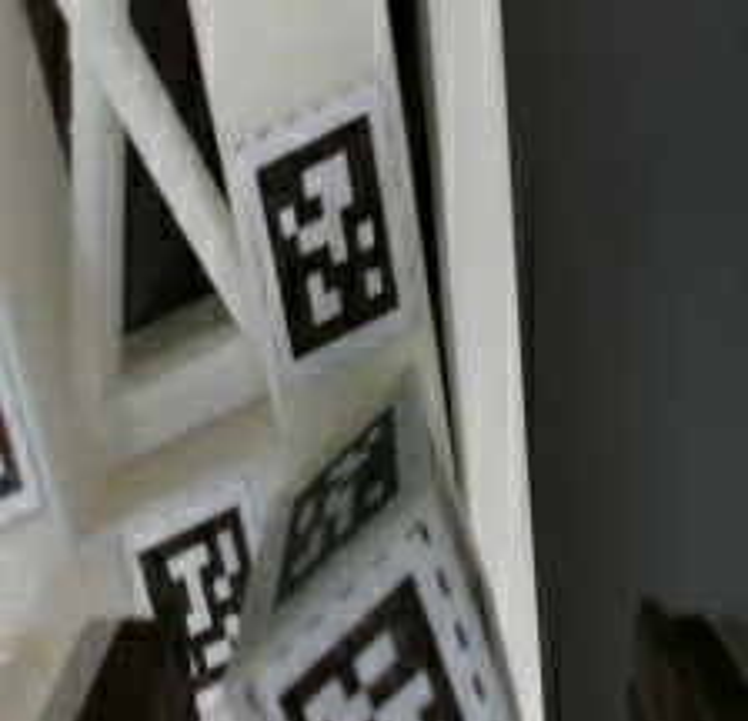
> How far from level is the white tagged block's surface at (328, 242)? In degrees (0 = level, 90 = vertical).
2 degrees
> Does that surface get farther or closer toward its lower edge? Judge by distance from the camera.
farther
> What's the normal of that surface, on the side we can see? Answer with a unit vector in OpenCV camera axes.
(0.01, 0.30, -0.96)
